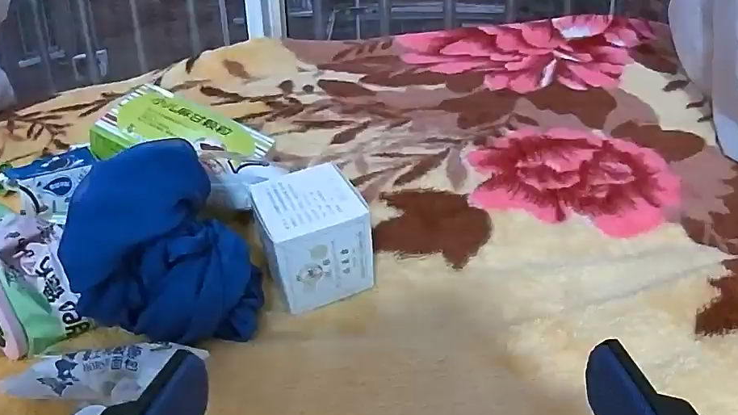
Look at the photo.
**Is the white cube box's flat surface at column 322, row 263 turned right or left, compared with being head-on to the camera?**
Right.

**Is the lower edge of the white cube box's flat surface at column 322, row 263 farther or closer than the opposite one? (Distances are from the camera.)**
Farther.

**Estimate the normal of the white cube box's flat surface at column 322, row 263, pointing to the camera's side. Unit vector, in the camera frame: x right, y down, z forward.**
x=0.43, y=0.49, z=-0.76

